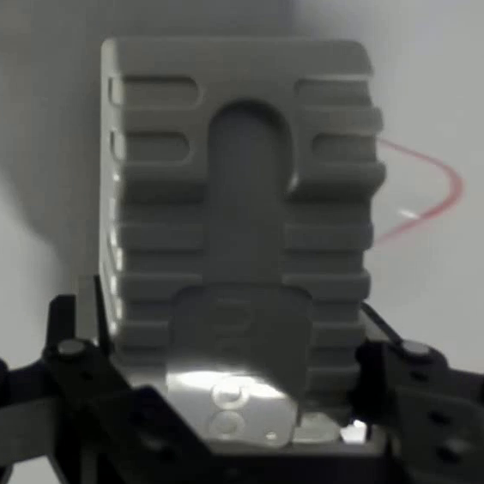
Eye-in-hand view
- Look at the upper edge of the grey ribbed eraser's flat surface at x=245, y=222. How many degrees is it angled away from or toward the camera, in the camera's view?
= toward by 5 degrees
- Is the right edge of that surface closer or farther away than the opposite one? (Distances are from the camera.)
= farther away
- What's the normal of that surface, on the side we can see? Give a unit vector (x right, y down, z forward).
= (0.28, 0.12, -0.95)
